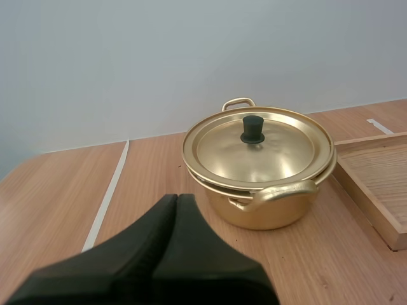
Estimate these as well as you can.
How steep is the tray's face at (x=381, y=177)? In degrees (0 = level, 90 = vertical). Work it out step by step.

Normal (right, down, forward): (-0.15, -0.83, -0.54)
Up: (-0.14, -0.83, -0.53)
Result: 1 degree.

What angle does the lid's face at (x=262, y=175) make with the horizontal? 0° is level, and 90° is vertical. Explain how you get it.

Normal (right, down, forward): (-0.14, -0.82, -0.55)
Up: (-0.14, -0.83, -0.53)
Result: 1 degree.

